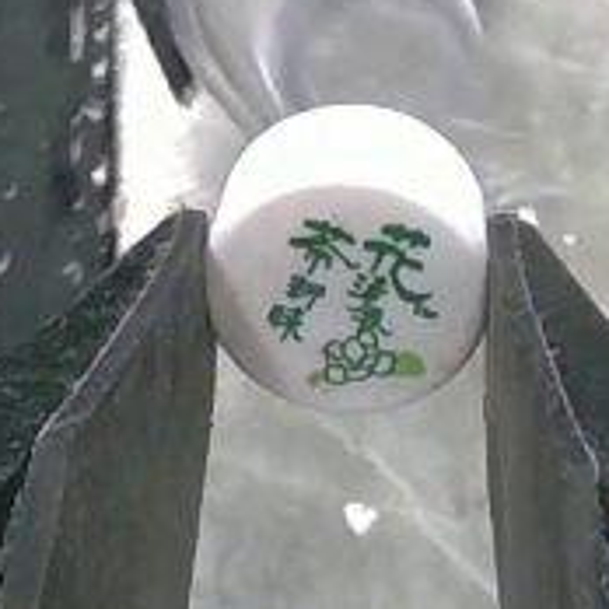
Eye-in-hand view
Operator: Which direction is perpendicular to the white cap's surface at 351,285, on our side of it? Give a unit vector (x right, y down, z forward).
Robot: [-0.06, 0.56, -0.83]
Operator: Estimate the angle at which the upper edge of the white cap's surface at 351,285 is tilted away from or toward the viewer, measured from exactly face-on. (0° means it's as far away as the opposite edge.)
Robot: 33 degrees toward
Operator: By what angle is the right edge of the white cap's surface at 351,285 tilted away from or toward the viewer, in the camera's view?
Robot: 2 degrees toward
